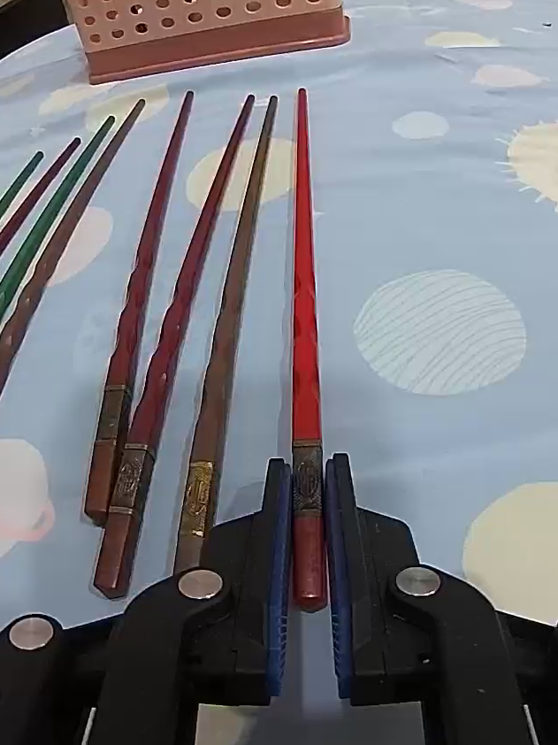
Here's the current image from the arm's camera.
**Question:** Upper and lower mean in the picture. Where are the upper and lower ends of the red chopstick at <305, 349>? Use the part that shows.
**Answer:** <301, 88> and <309, 610>

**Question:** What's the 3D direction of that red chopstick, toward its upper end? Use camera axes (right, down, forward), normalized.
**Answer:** (0.02, -0.80, 0.60)

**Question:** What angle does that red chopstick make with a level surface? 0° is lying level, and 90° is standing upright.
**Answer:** 0°

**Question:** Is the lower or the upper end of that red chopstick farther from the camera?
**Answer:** upper

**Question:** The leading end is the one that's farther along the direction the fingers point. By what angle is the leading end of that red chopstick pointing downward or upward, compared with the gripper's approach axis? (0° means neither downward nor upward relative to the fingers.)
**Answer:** 35° up

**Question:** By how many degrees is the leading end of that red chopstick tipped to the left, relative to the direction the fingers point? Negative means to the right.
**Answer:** 1

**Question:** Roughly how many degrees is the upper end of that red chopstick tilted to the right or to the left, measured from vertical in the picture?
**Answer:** 1° left

